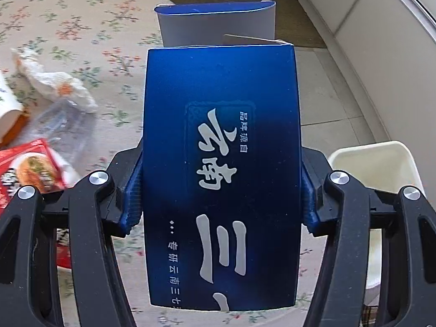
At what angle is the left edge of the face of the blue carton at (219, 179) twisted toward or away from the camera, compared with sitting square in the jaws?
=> away by 5 degrees
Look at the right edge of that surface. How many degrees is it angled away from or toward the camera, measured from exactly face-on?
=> toward by 4 degrees
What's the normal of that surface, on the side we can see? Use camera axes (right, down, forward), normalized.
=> [-0.08, 0.07, -0.99]
